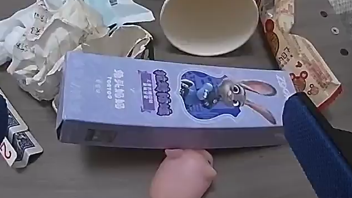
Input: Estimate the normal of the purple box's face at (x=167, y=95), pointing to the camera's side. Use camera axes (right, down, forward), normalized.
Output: [0.33, -0.49, -0.81]
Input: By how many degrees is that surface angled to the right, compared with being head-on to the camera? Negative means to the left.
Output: 21
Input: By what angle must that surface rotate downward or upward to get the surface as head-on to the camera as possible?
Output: turn it downward by 31 degrees
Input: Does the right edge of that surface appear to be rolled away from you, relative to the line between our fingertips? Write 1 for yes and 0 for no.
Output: 1
